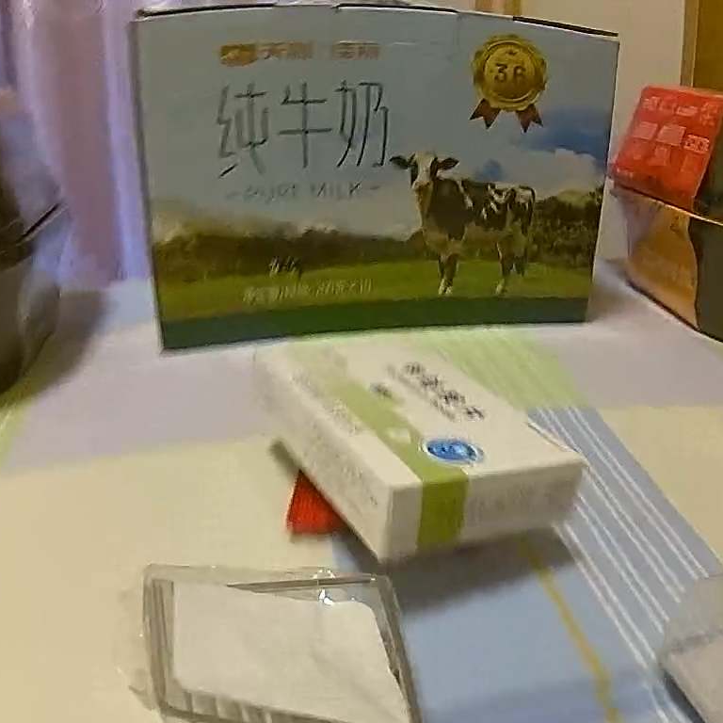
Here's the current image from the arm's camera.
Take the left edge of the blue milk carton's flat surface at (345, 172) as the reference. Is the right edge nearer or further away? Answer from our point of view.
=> Further away.
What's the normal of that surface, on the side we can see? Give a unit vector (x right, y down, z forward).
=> x=0.23, y=0.39, z=-0.89
